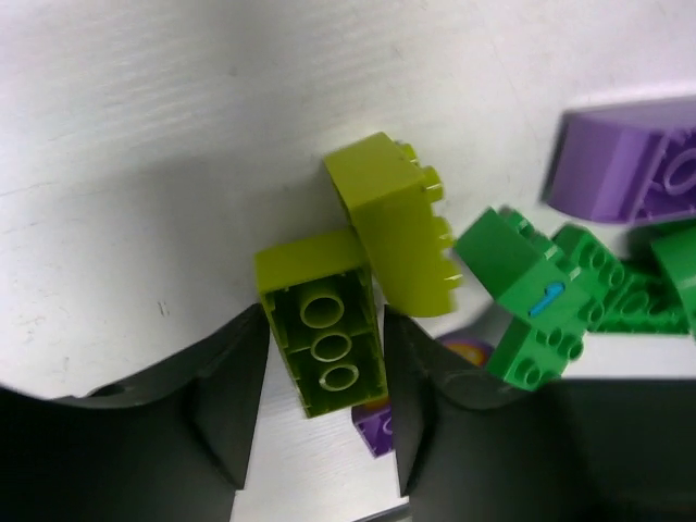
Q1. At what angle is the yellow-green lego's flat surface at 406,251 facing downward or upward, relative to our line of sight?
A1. 35° downward

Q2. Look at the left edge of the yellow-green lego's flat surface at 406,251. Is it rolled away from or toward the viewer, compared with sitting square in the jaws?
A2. Toward the viewer

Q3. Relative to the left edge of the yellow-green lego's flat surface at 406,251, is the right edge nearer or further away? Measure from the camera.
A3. Further away

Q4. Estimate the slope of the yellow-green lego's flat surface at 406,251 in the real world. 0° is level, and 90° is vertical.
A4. 2°

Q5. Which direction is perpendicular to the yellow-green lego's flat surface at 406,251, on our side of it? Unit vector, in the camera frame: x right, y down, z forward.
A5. [0.21, 0.56, -0.80]

